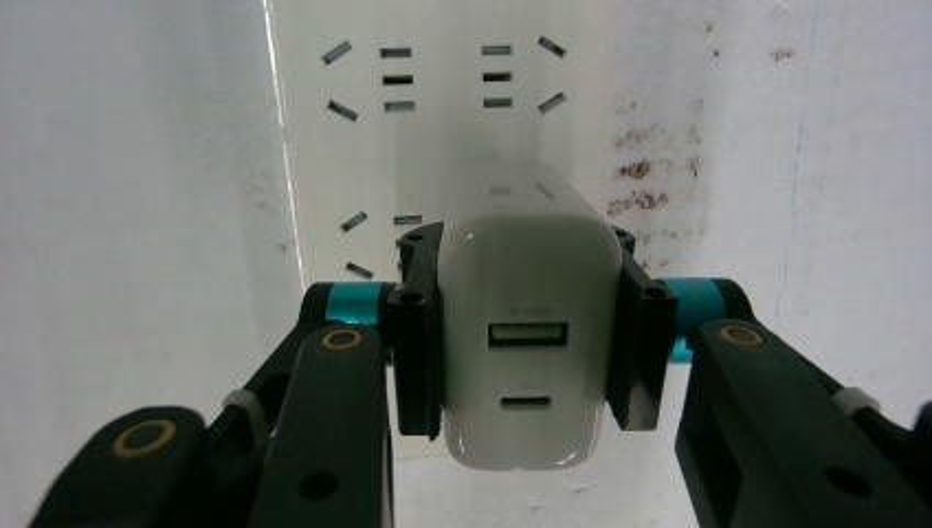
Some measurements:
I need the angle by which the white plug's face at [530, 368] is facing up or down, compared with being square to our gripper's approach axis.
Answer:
Down by 2°
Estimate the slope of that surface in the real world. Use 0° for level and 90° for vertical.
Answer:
6°
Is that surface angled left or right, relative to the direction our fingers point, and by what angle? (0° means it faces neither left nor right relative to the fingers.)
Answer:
Right by 2°
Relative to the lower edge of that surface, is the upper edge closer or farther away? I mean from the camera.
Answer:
Closer
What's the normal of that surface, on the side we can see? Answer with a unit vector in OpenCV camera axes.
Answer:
[0.04, 0.34, -0.94]
